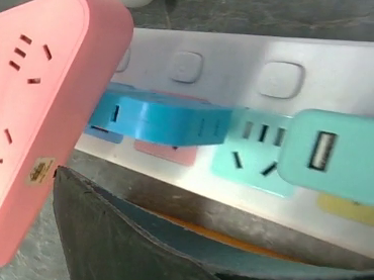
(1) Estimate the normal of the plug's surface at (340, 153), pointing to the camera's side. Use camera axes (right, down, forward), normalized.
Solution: (-0.44, -0.07, -0.89)
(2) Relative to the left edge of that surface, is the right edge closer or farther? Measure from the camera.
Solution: closer
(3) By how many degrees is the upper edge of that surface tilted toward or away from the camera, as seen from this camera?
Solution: 3° away from the camera
